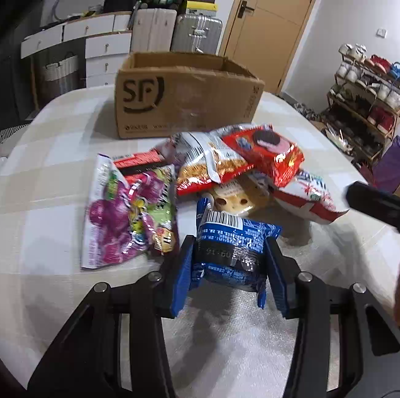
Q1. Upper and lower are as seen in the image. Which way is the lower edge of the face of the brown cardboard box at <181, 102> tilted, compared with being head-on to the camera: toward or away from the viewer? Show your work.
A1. Normal (right, down, forward): x=0.18, y=0.77, z=-0.61
Result: away

